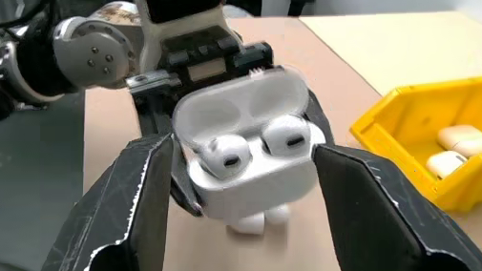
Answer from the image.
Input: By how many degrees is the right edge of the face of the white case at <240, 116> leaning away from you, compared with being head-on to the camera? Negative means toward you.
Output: 14
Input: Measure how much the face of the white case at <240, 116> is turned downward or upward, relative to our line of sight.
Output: 4° down
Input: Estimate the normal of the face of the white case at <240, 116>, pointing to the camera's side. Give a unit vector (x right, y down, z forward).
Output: (0.24, 0.12, -0.96)
